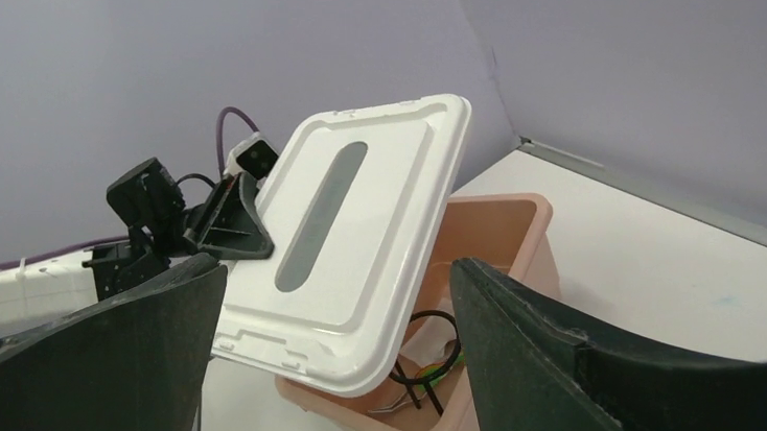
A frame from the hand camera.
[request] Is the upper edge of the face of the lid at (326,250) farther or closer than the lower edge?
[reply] Farther
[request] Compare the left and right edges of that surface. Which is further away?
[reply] Left
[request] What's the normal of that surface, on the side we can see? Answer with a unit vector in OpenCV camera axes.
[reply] [-0.44, -0.59, -0.68]
